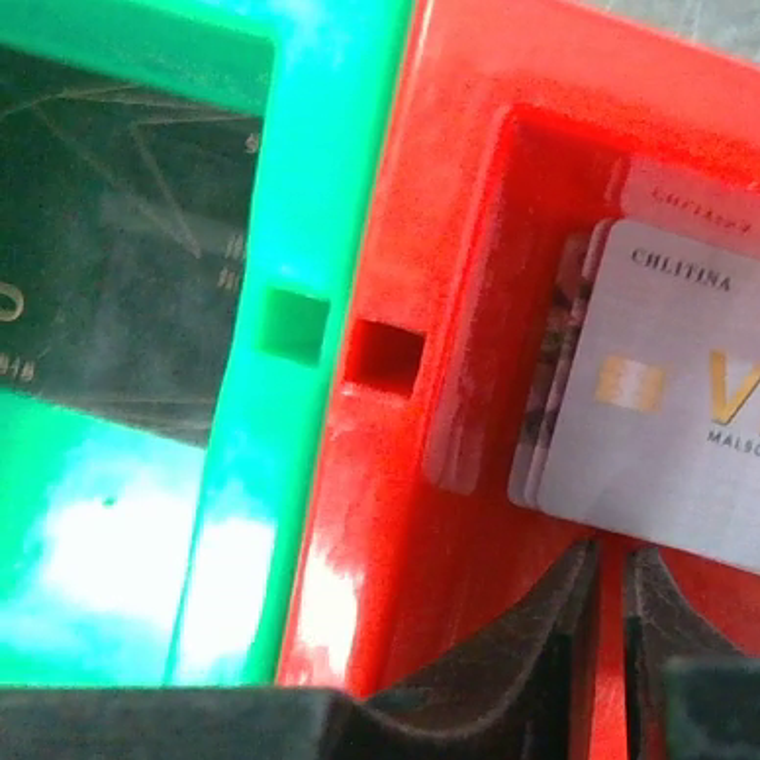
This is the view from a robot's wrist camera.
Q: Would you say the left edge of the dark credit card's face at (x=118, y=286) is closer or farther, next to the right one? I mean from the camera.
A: Farther.
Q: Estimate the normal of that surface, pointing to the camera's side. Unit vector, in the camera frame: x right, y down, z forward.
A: (-0.26, 0.14, -0.96)
